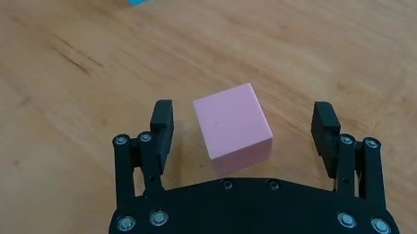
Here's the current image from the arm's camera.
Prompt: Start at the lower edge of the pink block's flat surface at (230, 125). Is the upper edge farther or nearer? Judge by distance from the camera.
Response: Farther

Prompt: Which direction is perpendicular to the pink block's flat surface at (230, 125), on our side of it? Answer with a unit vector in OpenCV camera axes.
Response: [-0.11, -0.39, -0.91]

